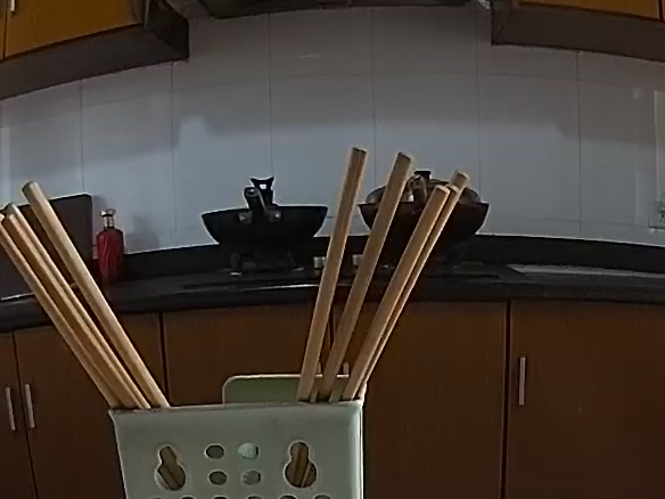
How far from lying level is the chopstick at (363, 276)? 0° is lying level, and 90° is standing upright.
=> 63°
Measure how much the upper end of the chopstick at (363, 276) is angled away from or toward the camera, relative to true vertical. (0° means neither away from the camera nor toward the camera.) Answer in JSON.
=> {"direction": "toward", "degrees": 20}
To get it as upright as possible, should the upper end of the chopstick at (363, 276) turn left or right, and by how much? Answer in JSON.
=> {"turn": "left", "degrees": 19}
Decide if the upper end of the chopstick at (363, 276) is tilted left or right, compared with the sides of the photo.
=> right
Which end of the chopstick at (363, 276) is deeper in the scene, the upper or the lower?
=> the lower end
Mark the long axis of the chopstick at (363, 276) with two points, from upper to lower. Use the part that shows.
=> (407, 154) and (322, 401)
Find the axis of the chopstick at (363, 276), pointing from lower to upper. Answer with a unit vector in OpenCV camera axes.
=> [0.27, -0.90, -0.35]
